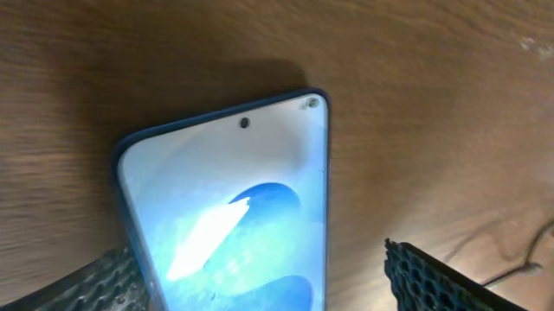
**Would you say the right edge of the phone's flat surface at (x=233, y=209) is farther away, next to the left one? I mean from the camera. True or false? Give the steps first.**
Normal (right, down, forward): [0.52, 0.27, -0.81]
Result: true

